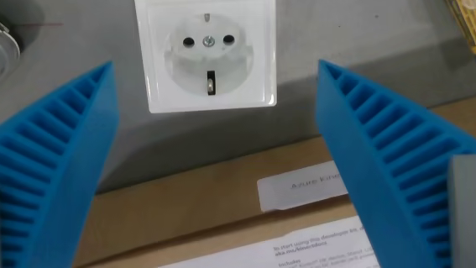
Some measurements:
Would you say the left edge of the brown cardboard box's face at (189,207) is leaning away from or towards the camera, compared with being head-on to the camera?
away from the camera
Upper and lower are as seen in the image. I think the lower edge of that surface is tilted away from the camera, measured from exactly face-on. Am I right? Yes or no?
no
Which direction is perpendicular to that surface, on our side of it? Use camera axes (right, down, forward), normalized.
(-0.28, -0.83, -0.48)
